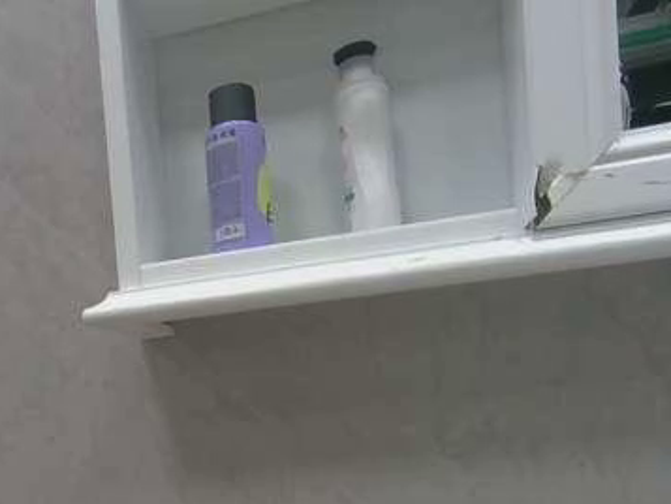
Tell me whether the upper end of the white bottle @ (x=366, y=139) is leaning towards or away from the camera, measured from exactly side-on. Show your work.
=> Ends: upper (x=355, y=42); lower (x=375, y=228)
Axis, lower to upper (right, down, forward): x=-0.13, y=-0.97, z=0.22
Result: Away from the camera.
